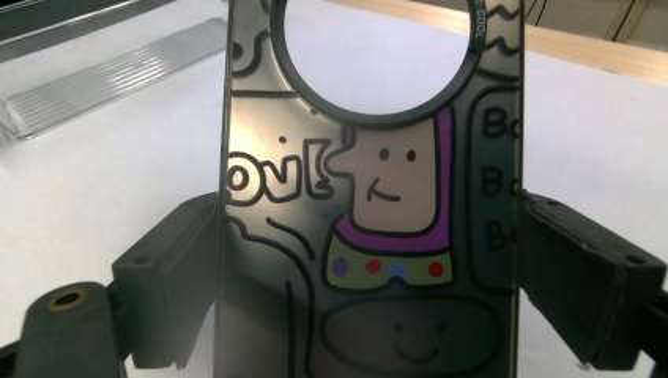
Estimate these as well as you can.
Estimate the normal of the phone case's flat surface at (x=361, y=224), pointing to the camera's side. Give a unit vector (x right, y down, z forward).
x=-0.03, y=-0.01, z=-1.00
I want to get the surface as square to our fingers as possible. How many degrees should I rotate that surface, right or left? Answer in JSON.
{"turn": "right", "degrees": 2}
